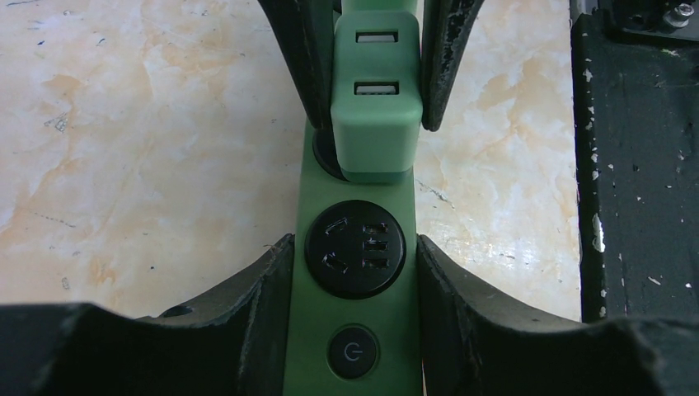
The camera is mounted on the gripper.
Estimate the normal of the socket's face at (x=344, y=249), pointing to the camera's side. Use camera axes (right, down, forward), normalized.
x=-0.03, y=-0.40, z=-0.91
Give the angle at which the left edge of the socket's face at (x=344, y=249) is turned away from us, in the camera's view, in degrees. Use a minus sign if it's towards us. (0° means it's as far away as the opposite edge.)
3
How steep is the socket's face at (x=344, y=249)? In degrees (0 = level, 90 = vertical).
2°.
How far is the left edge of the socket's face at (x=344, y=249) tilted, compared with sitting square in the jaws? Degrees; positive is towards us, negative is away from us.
-1
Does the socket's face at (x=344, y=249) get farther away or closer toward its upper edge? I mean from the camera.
Farther away.
